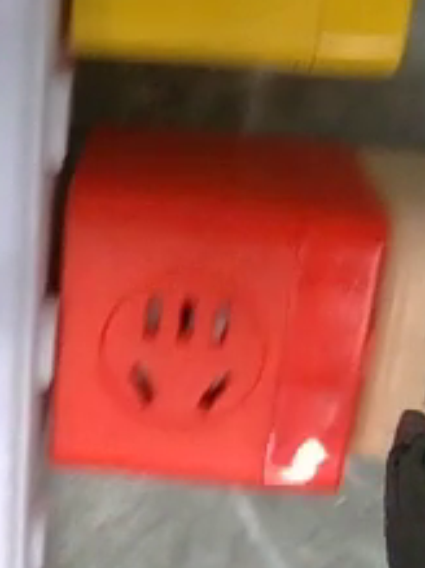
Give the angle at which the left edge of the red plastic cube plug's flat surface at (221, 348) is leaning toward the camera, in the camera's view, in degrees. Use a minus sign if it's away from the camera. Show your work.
Normal (right, down, forward): x=0.11, y=0.33, z=-0.94
Result: 7
